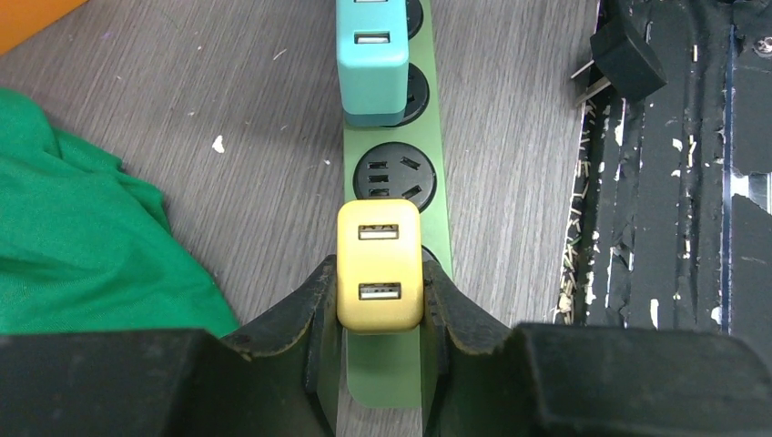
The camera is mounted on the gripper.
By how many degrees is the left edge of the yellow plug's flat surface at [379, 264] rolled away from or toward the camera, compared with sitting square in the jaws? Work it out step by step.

Normal (right, down, forward): [0.00, -0.20, -0.98]
Line between the fingertips: [1.00, 0.00, 0.00]
Result: 0 degrees

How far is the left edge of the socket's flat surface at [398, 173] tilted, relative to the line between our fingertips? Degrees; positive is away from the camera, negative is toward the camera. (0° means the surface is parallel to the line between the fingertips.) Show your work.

Normal (right, down, forward): [-0.03, -0.23, -0.97]
Line between the fingertips: [1.00, 0.00, 0.00]
Result: 2

